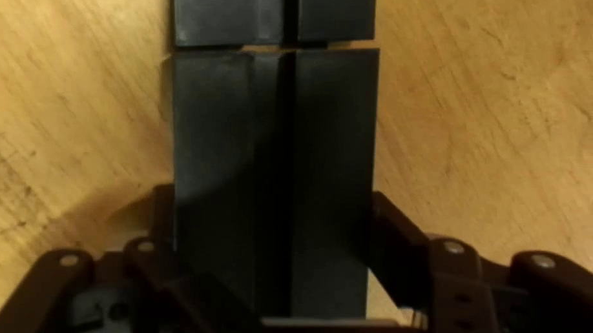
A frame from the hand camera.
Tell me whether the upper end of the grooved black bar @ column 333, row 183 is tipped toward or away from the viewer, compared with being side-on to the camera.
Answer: toward
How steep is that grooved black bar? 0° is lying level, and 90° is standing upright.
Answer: 2°
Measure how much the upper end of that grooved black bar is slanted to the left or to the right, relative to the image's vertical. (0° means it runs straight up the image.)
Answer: right by 2°
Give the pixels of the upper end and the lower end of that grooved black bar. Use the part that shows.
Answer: column 338, row 50 and column 327, row 321
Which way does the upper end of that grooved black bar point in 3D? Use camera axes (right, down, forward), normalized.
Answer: [0.03, -0.98, -0.18]
